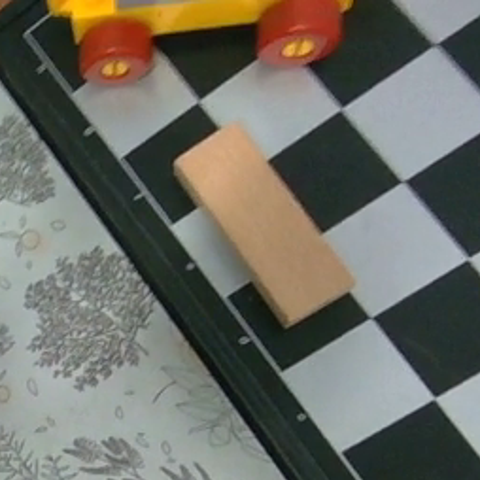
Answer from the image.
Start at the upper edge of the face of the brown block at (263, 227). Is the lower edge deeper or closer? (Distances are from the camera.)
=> Closer
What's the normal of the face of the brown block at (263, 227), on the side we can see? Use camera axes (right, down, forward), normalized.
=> (0.04, -0.27, -0.96)
